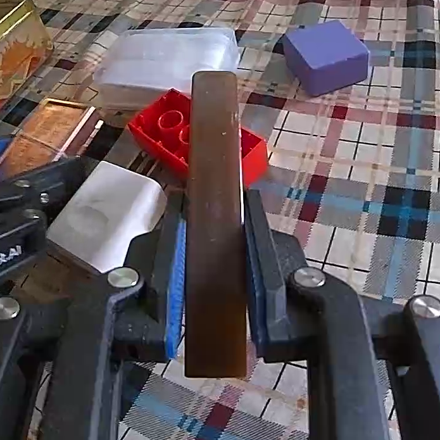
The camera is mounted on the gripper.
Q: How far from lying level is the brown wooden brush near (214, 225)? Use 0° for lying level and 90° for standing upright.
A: 13°
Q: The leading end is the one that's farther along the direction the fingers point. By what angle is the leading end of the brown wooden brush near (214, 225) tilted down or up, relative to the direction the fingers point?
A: up by 41°
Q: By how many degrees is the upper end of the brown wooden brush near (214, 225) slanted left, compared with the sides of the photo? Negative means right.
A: 0
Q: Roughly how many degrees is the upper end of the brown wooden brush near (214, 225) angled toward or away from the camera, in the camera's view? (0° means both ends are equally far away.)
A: away by 19°
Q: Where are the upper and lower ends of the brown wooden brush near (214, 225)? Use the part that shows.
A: (213, 71) and (214, 377)
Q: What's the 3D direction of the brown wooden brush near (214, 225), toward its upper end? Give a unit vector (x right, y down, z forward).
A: [-0.01, -0.95, 0.30]
